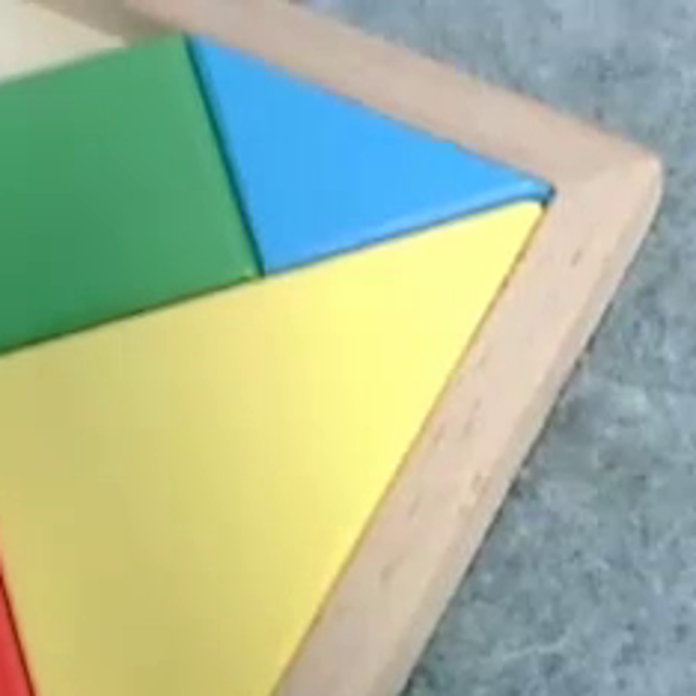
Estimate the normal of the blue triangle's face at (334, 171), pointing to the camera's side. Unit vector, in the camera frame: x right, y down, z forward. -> x=-0.19, y=-0.50, z=-0.84
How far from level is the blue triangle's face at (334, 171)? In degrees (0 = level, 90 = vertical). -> 1°
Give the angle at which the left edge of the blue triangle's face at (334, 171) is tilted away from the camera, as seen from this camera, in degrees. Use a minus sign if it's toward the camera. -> 13
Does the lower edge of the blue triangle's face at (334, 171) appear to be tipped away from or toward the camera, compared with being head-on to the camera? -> toward
